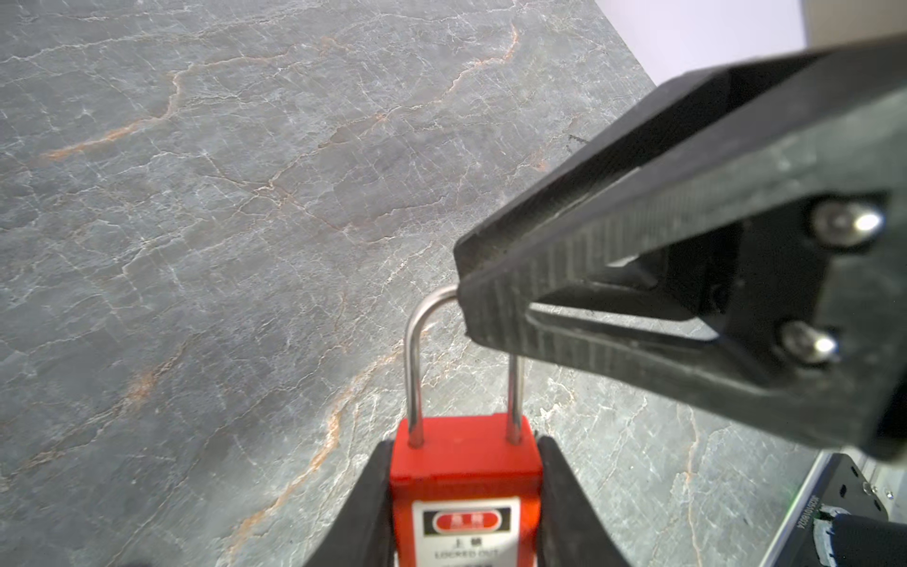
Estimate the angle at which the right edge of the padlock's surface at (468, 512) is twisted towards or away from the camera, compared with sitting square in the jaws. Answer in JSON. {"direction": "away", "degrees": 2}
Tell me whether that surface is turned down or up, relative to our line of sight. down
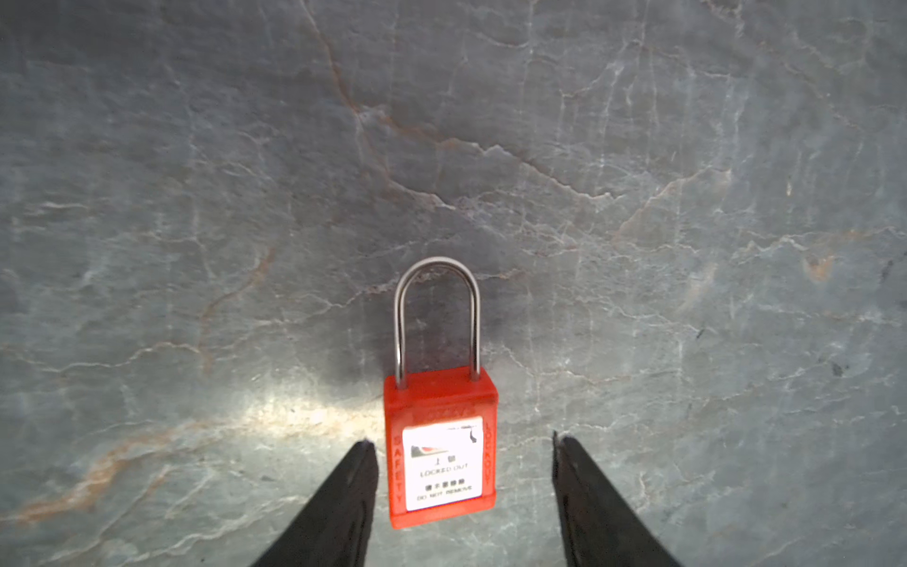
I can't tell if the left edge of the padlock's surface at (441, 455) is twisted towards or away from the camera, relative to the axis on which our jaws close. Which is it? towards
